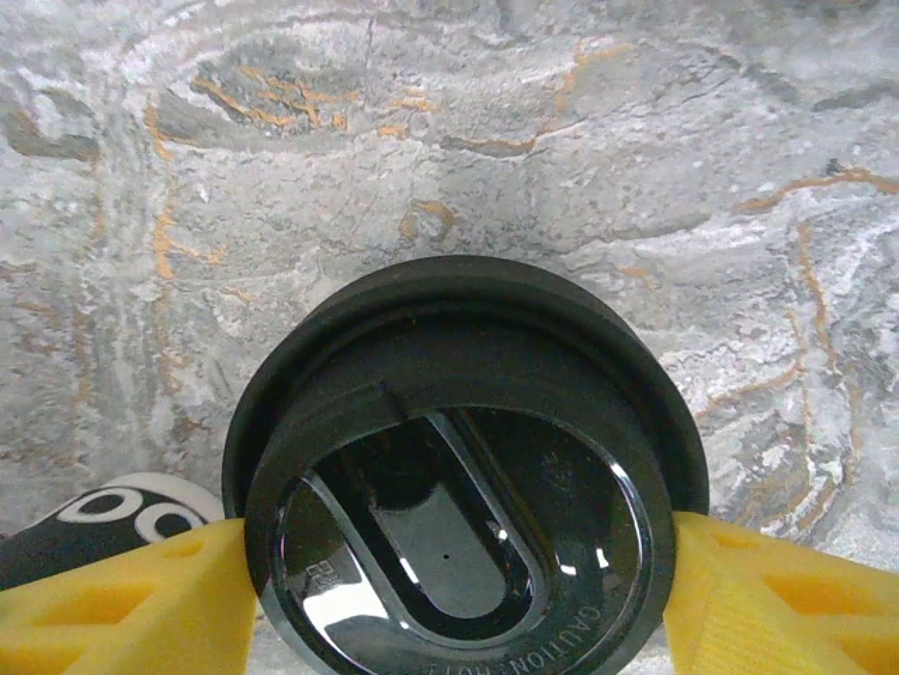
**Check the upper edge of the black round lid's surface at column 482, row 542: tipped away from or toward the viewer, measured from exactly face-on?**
toward the viewer

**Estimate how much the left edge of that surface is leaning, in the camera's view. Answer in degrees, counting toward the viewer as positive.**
-2

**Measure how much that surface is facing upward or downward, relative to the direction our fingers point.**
5° upward

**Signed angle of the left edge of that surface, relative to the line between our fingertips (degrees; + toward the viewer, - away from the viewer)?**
-4

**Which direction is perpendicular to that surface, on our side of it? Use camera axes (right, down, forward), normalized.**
x=-0.07, y=0.35, z=-0.94

